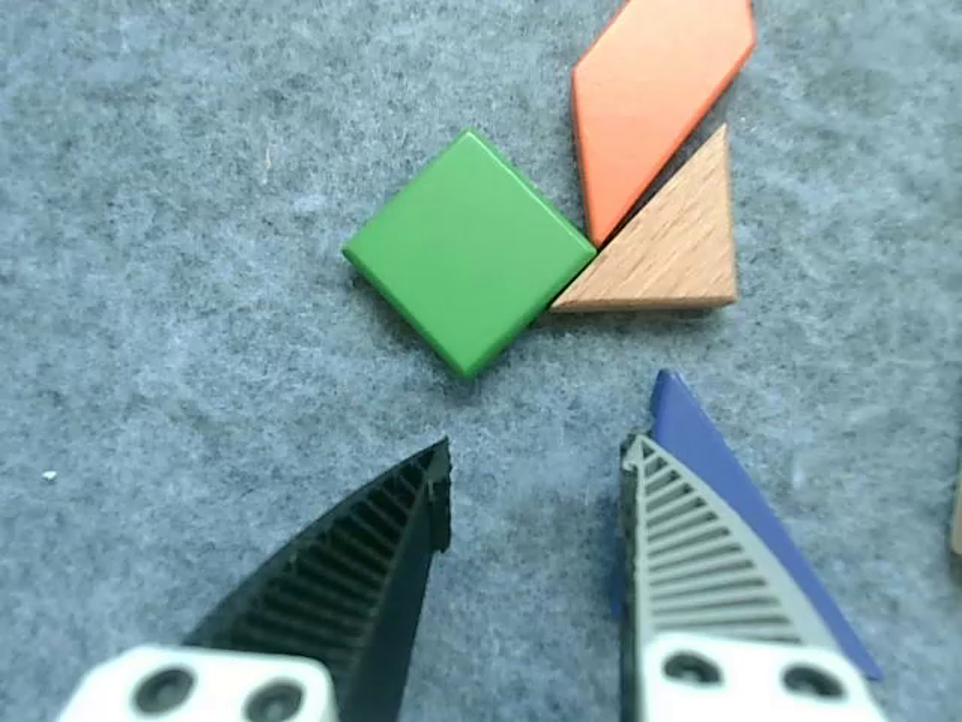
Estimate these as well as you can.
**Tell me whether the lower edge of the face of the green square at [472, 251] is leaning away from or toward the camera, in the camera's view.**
Toward.

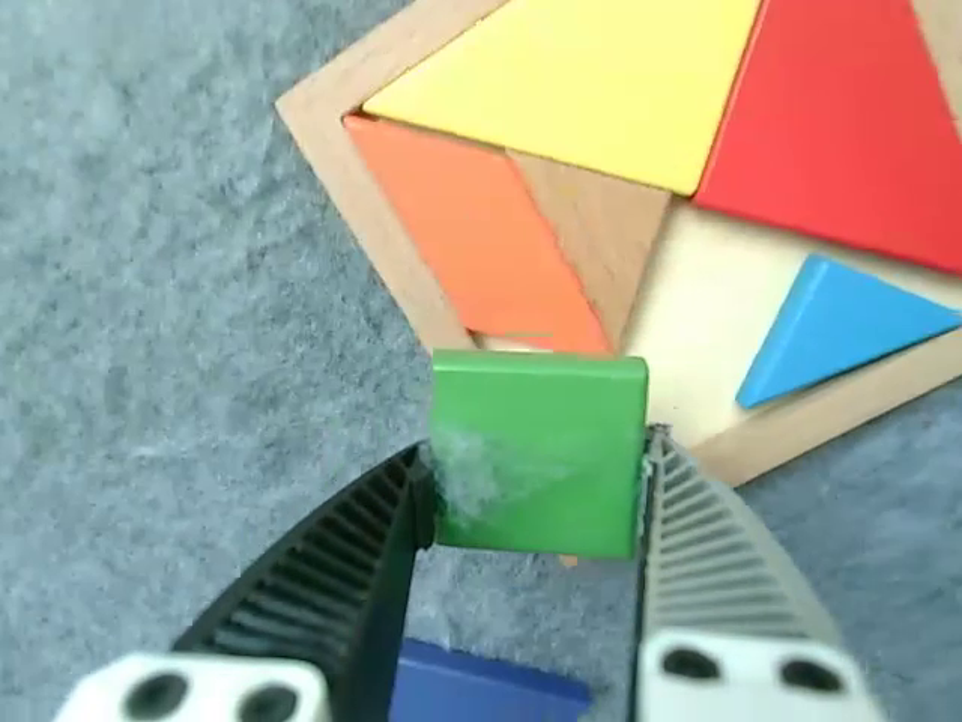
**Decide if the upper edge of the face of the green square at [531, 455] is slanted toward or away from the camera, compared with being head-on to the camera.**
Toward.

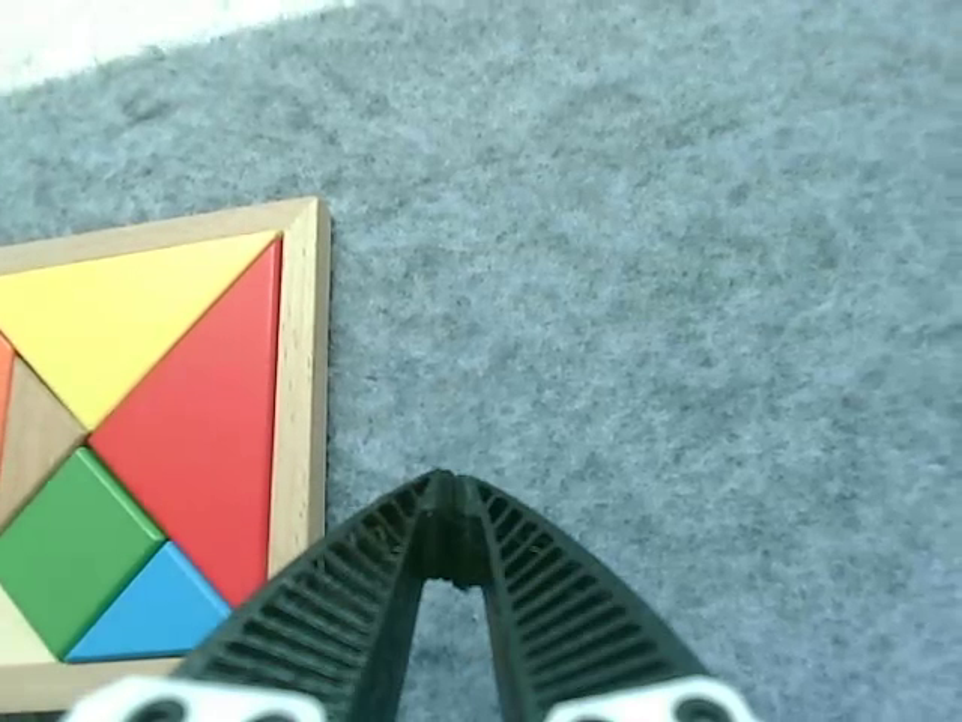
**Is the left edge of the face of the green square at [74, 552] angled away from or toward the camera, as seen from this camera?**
Away.

